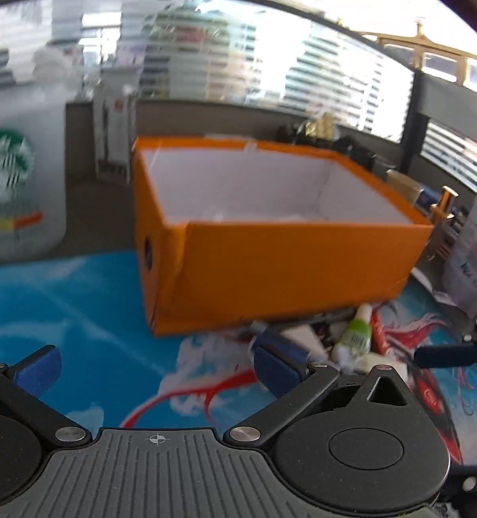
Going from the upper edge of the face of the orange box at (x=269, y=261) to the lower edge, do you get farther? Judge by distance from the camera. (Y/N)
Y

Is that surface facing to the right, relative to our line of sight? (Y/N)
Y

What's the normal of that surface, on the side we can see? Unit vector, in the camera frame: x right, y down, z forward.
(0.33, 0.58, -0.74)

